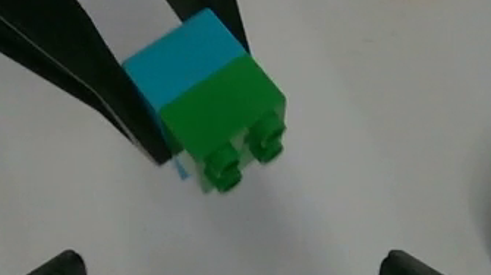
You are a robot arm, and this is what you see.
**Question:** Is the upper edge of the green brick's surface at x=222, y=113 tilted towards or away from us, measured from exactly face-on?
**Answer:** away

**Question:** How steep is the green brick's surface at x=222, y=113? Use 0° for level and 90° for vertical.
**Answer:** 9°

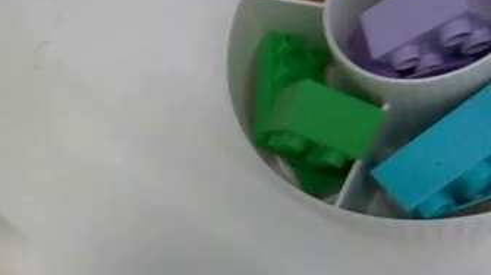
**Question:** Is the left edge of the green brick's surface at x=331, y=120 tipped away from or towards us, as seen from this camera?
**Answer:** towards

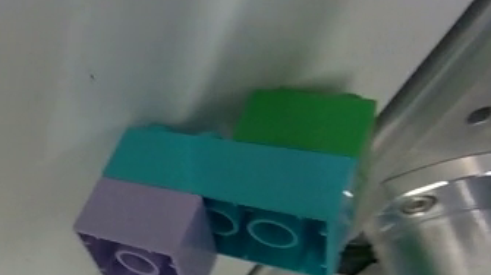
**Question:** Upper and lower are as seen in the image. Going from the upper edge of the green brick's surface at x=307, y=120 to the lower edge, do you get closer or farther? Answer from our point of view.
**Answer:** closer

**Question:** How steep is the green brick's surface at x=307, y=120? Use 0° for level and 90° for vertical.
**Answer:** 89°

